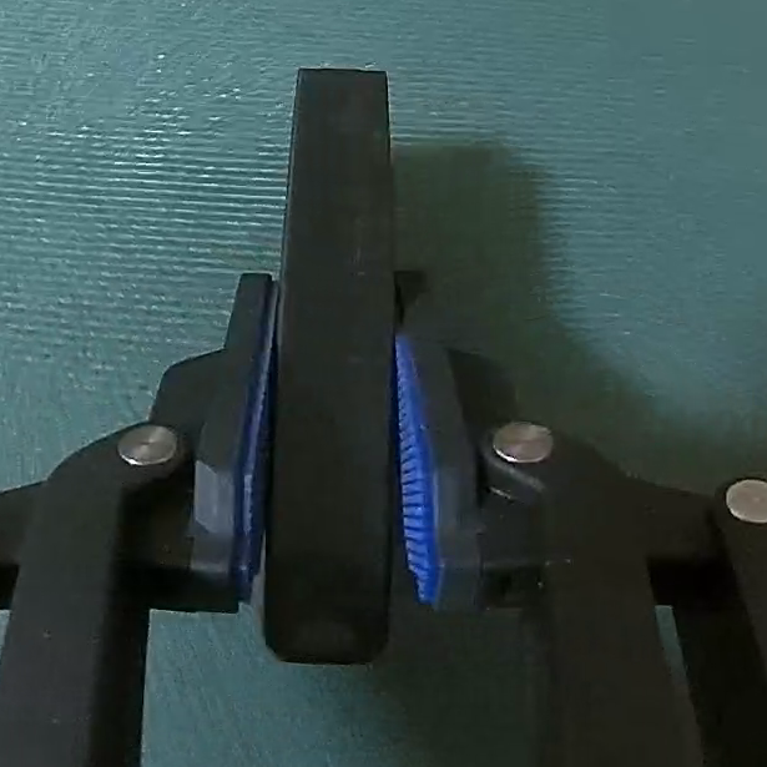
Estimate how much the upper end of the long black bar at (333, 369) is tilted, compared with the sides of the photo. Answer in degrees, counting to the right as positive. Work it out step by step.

Ends: upper (342, 69); lower (322, 664)
Result: 2

